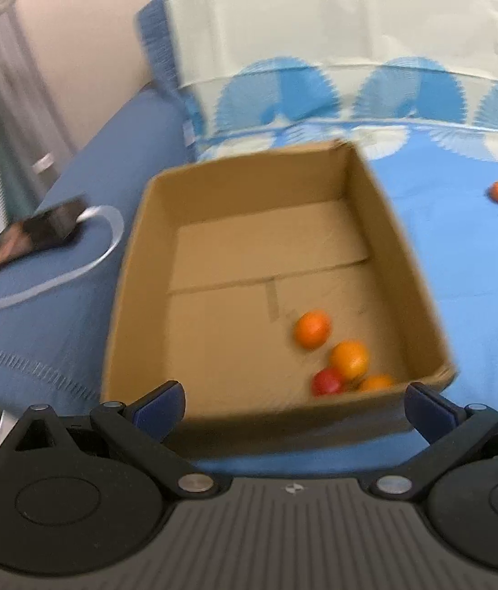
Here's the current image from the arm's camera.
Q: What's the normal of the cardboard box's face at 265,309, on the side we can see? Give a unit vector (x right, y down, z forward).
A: (-0.21, -0.57, -0.79)
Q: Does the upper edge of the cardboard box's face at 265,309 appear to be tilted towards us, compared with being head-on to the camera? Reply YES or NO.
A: NO
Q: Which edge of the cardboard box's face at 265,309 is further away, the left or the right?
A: the left edge
